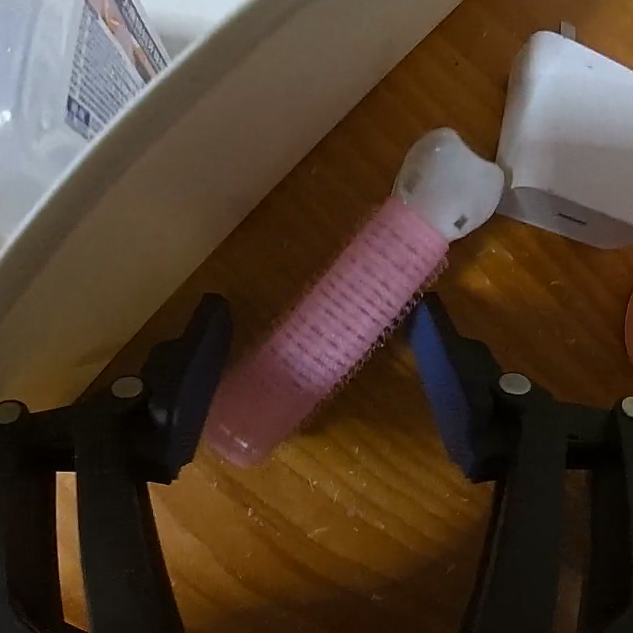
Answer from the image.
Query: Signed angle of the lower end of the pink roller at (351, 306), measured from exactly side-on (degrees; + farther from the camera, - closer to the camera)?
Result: 1
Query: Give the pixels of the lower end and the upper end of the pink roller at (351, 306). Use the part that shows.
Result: (215, 450) and (478, 151)
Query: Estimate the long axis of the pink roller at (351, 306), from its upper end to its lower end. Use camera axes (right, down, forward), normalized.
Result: [-0.66, 0.75, 0.09]
